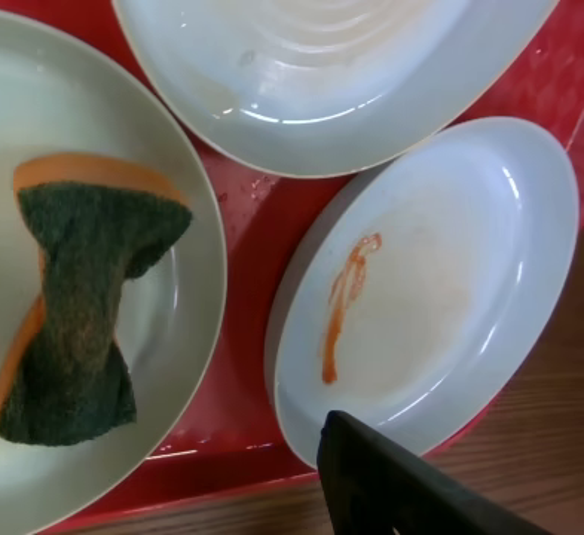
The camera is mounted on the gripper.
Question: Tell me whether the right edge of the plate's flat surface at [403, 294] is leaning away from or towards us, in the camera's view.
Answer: away from us

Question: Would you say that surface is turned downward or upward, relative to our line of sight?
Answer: downward

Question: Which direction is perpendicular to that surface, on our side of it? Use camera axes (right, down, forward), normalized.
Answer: (0.61, 0.37, -0.70)

